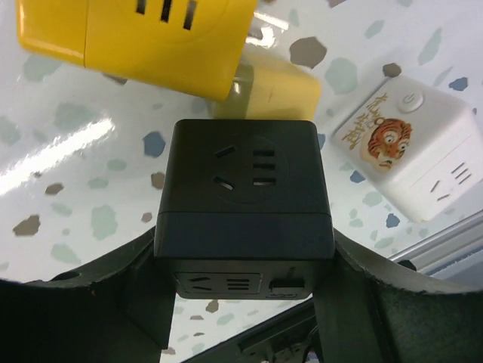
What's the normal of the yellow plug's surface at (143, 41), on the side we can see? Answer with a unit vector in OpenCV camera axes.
(0.23, 0.60, -0.77)
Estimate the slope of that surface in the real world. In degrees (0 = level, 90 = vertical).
3 deg
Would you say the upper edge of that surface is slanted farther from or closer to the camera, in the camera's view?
Closer to the camera
